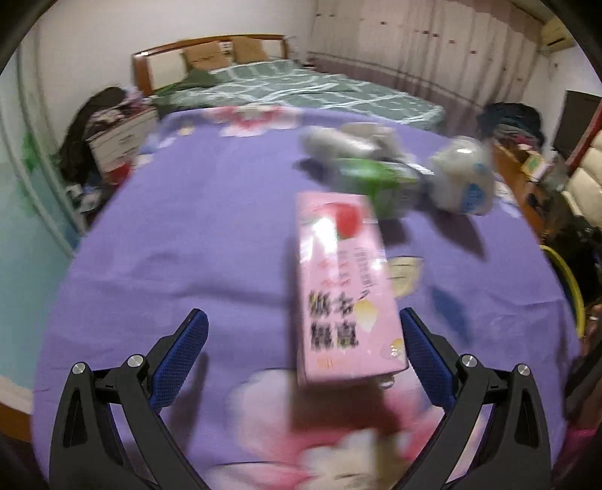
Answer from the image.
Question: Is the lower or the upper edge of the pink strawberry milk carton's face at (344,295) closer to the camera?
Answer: Lower

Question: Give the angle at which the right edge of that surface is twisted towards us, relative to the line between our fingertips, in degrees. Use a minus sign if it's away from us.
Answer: -2

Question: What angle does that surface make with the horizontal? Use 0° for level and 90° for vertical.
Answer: 1°

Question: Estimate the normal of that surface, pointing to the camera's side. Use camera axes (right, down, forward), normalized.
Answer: x=0.06, y=-0.64, z=-0.76

